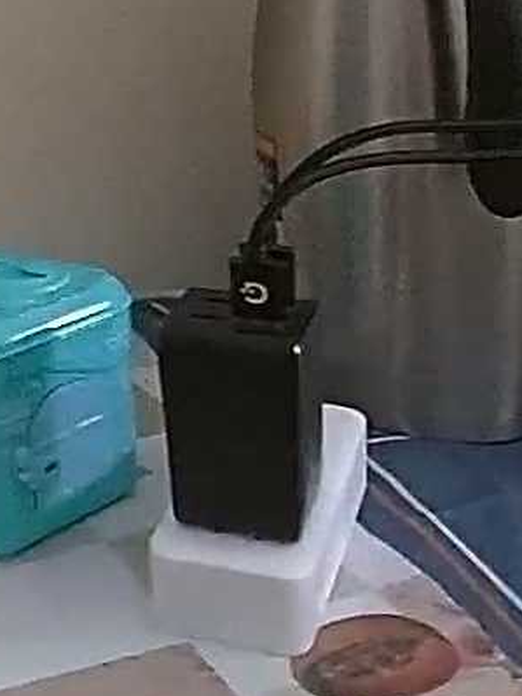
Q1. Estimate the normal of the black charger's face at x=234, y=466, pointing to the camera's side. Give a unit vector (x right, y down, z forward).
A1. x=-0.16, y=0.41, z=-0.90

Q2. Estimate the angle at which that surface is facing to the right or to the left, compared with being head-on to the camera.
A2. left by 13 degrees

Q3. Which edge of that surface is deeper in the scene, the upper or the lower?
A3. lower

